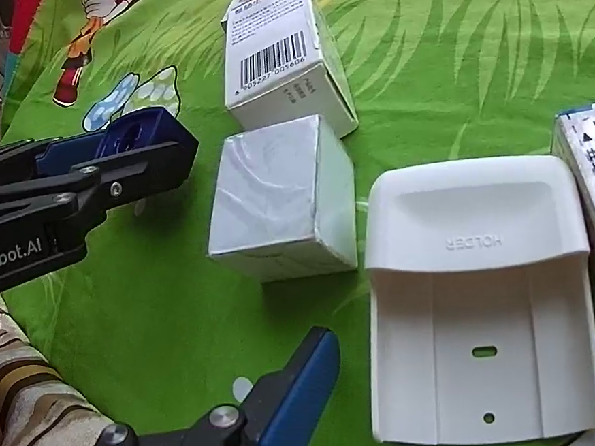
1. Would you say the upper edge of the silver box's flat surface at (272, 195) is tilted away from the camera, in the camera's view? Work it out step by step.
Normal (right, down, forward): x=-0.47, y=-0.36, z=-0.81
Result: Yes.
